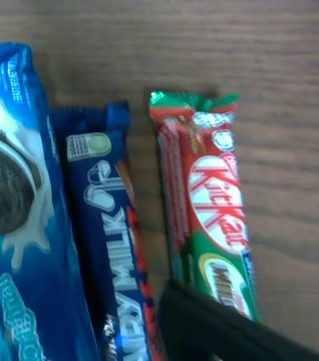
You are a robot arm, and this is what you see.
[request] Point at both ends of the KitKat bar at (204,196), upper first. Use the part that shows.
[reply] (189,82) and (219,317)
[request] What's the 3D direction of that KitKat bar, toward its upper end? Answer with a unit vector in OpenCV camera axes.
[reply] (-0.08, -0.97, 0.25)
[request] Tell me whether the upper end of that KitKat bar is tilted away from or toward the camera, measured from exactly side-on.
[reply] Away
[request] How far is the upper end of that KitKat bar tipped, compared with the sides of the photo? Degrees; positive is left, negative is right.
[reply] 7
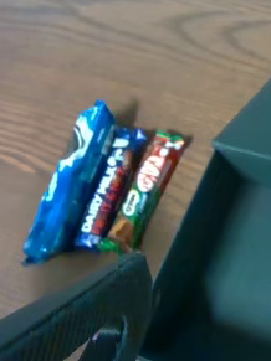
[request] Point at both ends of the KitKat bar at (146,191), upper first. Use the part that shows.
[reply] (173,132) and (116,254)
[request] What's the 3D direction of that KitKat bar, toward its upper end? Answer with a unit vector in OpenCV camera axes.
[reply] (0.38, -0.91, 0.18)
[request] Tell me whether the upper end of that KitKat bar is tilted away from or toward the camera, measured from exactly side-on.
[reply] Away
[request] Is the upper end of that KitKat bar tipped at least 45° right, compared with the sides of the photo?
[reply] Nope
